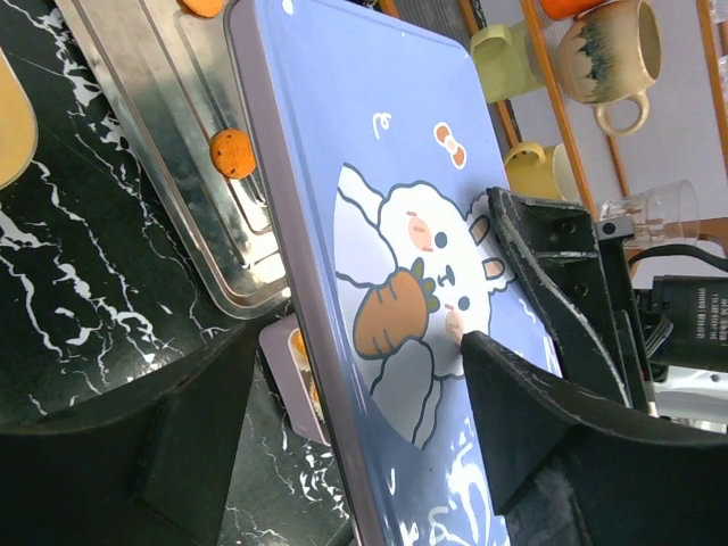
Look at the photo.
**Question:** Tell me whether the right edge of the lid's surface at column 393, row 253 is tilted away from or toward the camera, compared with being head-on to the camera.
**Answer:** away

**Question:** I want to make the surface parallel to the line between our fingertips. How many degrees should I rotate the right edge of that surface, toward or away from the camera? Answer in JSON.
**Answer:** {"turn": "toward", "degrees": 43}

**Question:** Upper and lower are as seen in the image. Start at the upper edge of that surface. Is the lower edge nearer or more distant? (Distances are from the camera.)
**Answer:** nearer

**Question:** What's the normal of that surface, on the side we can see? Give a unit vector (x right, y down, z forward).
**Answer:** (0.68, -0.16, -0.72)

